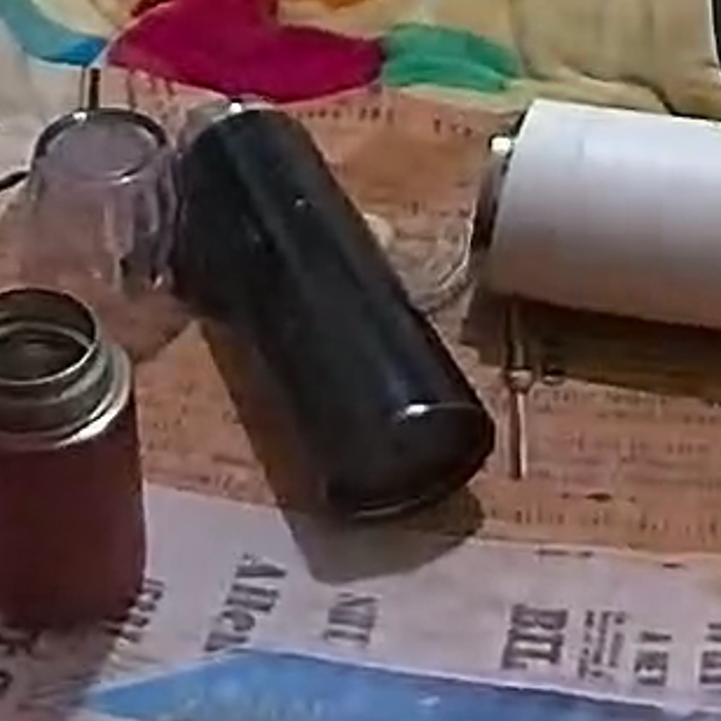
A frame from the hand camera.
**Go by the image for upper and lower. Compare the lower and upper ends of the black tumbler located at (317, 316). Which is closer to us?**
Lower

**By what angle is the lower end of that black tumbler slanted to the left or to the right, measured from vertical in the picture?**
30° right

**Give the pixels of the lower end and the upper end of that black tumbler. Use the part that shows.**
(429, 504) and (207, 124)

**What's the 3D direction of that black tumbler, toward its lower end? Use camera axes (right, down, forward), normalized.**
(0.40, 0.68, -0.62)

